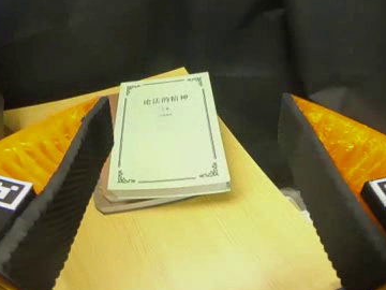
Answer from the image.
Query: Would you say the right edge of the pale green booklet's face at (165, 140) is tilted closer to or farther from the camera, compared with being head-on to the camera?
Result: closer
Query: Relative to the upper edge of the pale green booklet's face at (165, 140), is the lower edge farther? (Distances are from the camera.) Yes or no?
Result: no
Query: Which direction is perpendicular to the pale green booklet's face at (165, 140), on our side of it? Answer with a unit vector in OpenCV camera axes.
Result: x=-0.21, y=-0.49, z=-0.84
